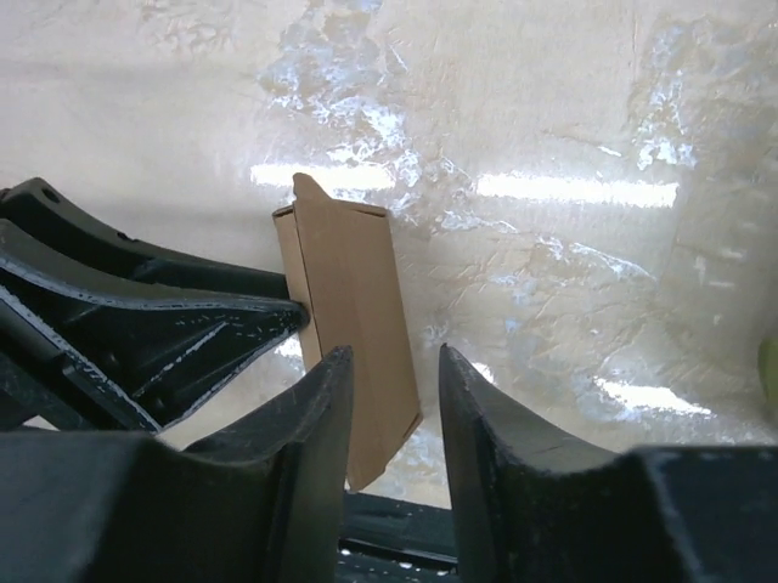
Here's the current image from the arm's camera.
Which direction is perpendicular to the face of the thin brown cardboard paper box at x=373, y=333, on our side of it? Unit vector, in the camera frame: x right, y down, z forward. x=0.91, y=-0.16, z=-0.39
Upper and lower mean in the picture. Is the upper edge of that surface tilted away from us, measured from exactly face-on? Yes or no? Yes.
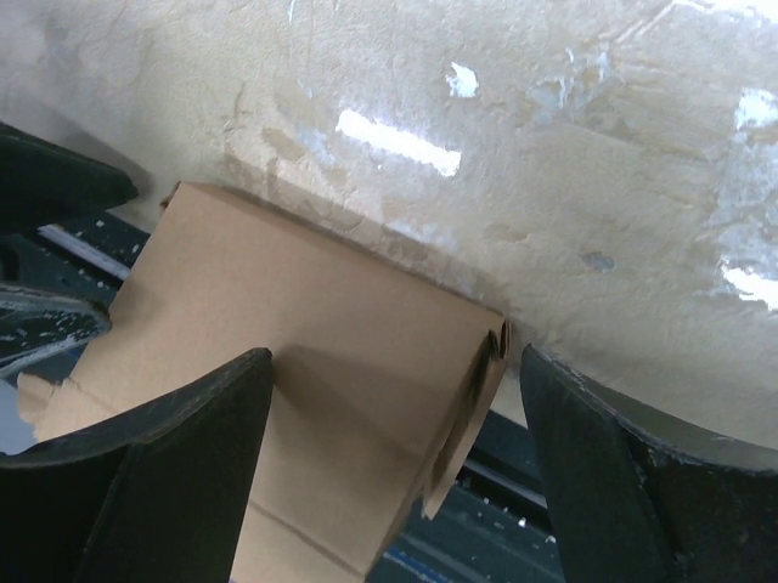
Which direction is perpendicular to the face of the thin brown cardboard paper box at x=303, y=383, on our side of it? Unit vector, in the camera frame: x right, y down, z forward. x=-0.18, y=-0.17, z=-0.97
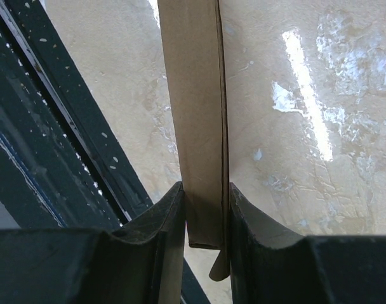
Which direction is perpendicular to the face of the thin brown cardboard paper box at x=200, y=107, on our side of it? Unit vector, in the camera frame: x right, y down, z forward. x=-0.22, y=0.31, z=-0.93
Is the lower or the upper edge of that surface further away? Lower.
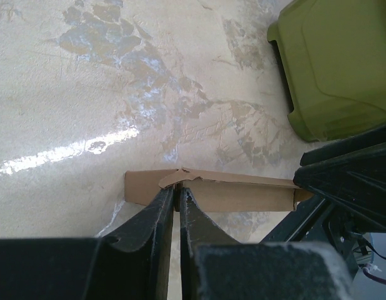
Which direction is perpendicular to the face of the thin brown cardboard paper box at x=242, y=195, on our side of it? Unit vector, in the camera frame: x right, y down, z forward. x=0.54, y=0.16, z=-0.82
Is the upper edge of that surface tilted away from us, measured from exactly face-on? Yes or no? No.
